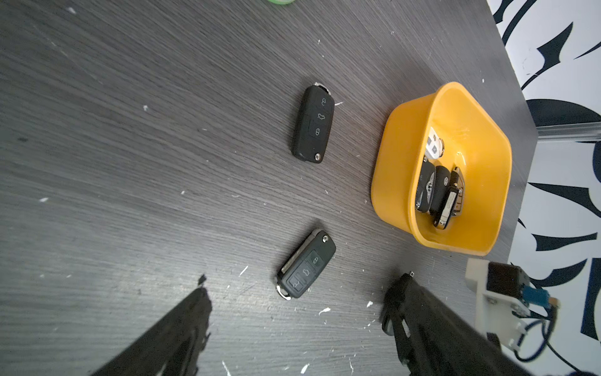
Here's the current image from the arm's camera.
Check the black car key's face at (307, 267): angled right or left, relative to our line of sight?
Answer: right
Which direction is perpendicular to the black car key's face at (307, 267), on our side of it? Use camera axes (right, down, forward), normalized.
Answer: [0.45, 0.07, -0.89]
